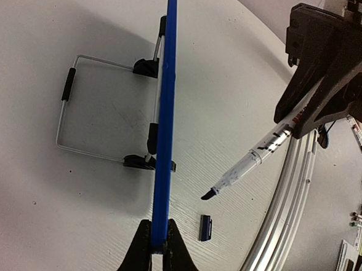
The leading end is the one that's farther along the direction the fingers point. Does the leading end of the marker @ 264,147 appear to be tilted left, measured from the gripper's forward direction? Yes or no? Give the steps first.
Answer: Ends: right 320,86; left 203,201
Axis, left to right (right, down, forward): x=0.79, y=-0.60, z=0.17
Fingers: x=-0.09, y=-0.50, z=0.86
Result: no
